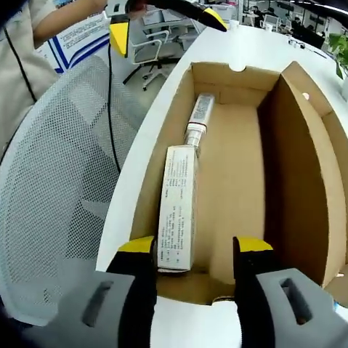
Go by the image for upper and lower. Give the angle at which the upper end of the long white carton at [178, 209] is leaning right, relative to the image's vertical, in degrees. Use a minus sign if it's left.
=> 2
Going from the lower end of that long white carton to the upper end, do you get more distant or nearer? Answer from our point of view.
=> more distant
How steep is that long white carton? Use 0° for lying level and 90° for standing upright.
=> 1°
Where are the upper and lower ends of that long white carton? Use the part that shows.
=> [182, 145] and [176, 272]
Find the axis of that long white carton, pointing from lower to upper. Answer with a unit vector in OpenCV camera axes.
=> [0.07, -0.90, 0.42]
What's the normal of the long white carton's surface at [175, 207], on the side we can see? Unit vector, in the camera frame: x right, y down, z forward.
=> [-0.19, -0.43, -0.88]
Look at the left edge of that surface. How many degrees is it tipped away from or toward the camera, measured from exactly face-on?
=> 11° away
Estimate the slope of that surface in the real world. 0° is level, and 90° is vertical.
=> 1°
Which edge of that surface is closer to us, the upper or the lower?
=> lower
